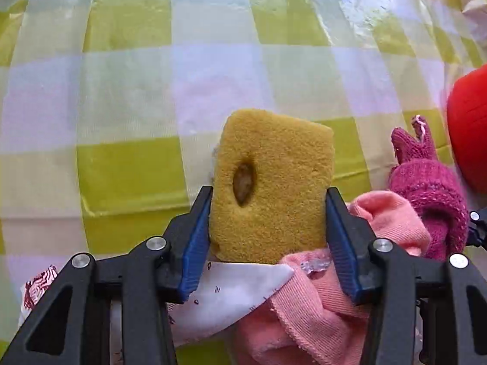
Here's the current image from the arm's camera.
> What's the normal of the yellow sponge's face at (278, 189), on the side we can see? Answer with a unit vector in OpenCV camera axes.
(0.08, 0.00, -1.00)
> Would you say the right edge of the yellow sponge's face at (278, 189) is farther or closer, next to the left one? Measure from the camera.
Farther.
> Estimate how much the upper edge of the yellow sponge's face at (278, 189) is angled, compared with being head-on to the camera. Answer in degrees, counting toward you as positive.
1
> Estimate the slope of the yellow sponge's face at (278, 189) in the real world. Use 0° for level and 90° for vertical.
12°.
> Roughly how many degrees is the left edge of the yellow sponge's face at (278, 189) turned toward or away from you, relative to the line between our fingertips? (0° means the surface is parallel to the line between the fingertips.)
9° toward.
